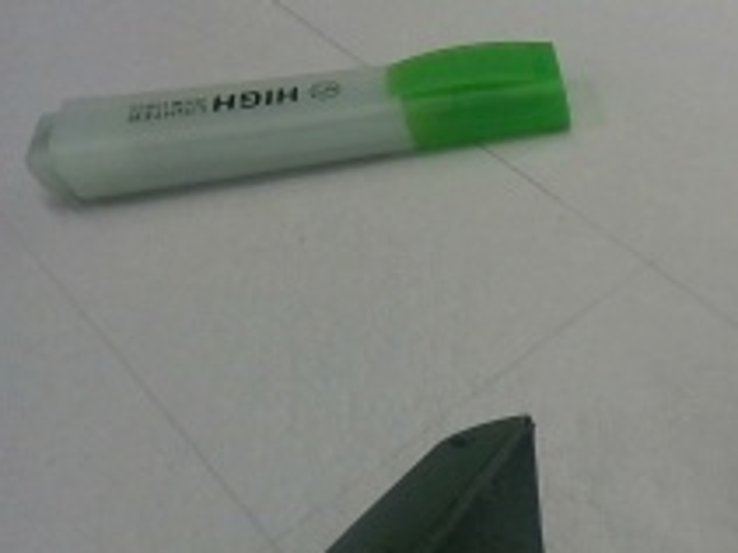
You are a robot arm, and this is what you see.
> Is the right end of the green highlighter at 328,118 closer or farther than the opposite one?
closer
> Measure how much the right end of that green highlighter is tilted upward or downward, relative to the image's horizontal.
8 degrees up
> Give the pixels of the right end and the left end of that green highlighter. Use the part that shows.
565,85 and 25,159
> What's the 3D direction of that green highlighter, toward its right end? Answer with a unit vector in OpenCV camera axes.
[0.95, -0.22, -0.21]
